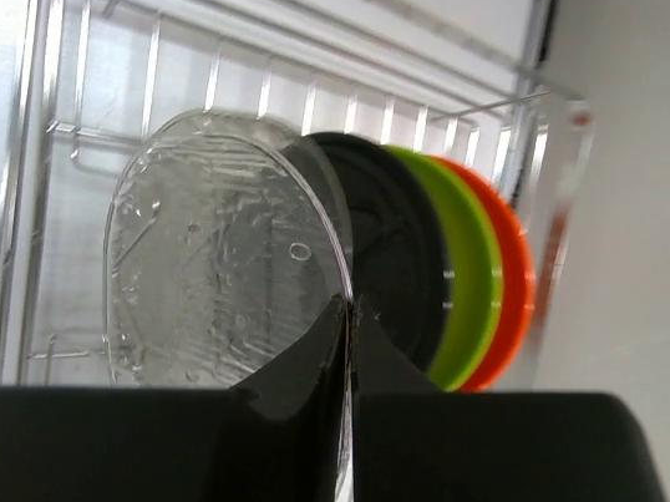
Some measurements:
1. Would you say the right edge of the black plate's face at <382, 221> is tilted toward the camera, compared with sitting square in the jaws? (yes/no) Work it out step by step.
Normal (right, down, forward): (-0.61, 0.12, -0.79)
Line between the fingertips: (1.00, 0.01, -0.08)
Result: Yes
